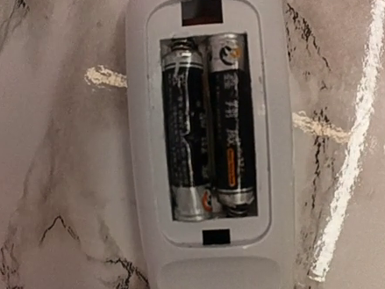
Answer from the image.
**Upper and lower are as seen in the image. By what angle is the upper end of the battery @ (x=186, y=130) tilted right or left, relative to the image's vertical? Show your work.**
Ends: upper (x=183, y=38); lower (x=191, y=221)
Result: 2 deg left

